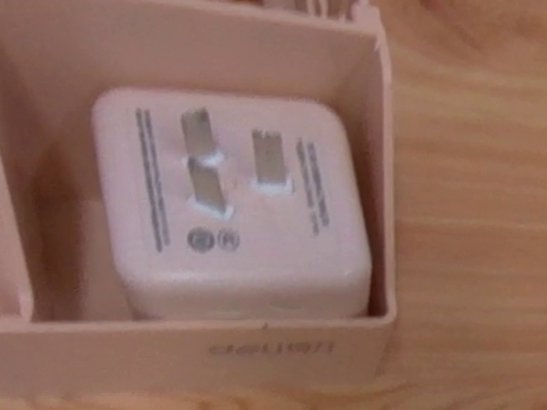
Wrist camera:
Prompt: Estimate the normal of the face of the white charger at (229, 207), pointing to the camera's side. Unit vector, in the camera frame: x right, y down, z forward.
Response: (0.03, -0.45, -0.89)

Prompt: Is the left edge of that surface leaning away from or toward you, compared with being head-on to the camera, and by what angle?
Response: 0 deg

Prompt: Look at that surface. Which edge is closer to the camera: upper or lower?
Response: Lower

